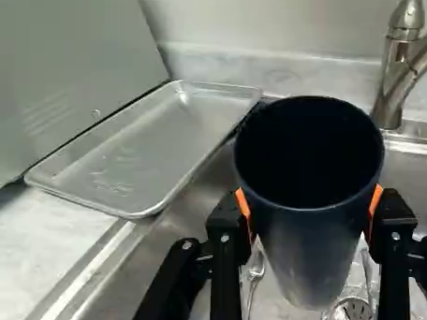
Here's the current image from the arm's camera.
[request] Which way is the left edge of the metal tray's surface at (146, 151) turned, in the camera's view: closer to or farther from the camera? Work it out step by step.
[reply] Normal (right, down, forward): x=-0.28, y=-0.71, z=-0.64
Result: Farther
